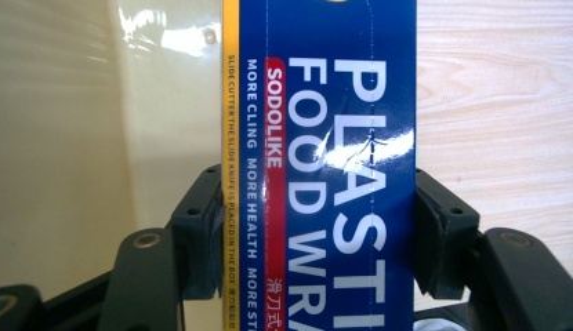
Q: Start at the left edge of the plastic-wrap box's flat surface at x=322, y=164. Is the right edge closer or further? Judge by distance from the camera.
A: Further
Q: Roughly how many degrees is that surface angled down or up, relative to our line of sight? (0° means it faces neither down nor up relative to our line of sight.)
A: 2° down
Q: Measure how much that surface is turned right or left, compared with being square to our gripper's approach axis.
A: 4° right
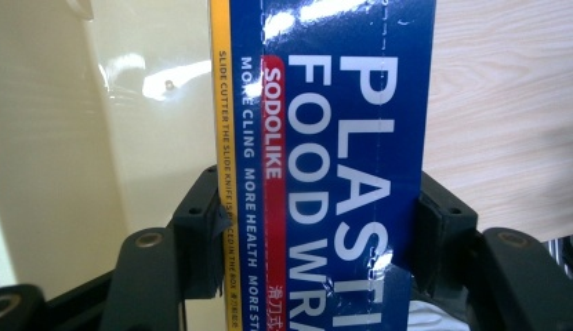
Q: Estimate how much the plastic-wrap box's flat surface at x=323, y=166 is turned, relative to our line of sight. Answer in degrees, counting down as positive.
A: 11
